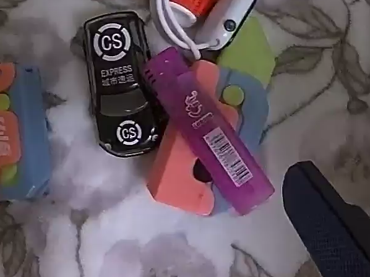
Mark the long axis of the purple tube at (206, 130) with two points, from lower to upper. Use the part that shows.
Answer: (258, 205) and (153, 56)
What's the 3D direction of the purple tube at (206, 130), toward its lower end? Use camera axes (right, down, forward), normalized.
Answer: (0.56, 0.82, -0.07)
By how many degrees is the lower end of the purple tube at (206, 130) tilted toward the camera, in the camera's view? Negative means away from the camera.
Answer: 3
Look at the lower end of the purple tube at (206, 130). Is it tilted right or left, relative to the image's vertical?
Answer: Right.
